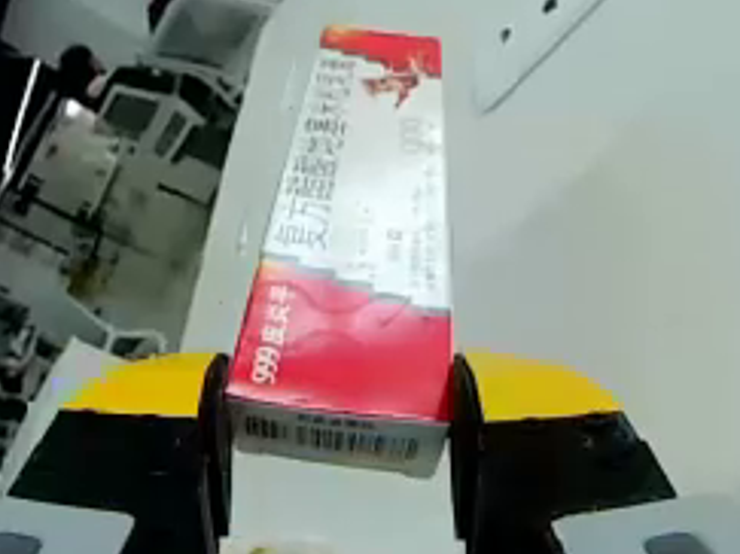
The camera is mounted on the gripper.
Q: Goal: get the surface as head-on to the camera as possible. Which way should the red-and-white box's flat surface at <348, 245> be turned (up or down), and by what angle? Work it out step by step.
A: Normal (right, down, forward): (0.07, -0.60, -0.80)
Result: Turn it 40° down
